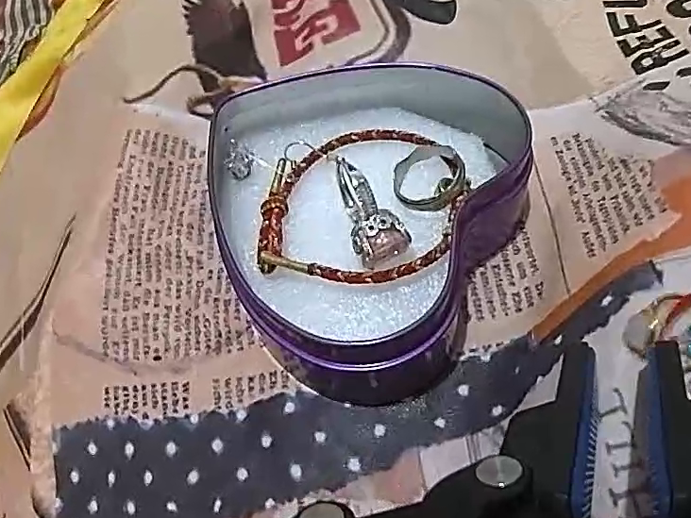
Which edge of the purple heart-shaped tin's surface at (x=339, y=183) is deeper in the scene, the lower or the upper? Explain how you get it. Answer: Normal (right, down, forward): [-0.14, -0.59, -0.80]
Result: The upper edge
